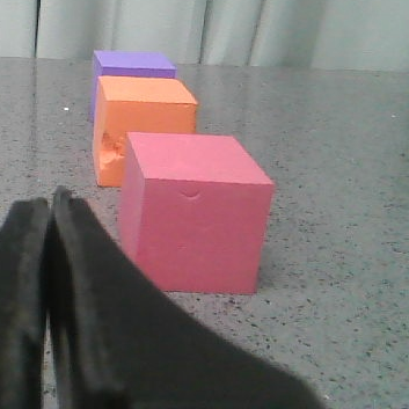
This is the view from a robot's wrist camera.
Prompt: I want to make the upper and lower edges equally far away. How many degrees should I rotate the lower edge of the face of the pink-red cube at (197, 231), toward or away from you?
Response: Turn it 31 degrees toward me.

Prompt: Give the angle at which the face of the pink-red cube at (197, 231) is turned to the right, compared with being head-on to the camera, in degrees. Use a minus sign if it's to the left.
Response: 14

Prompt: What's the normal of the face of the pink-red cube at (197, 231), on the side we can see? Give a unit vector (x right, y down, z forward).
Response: (0.22, 0.47, -0.86)

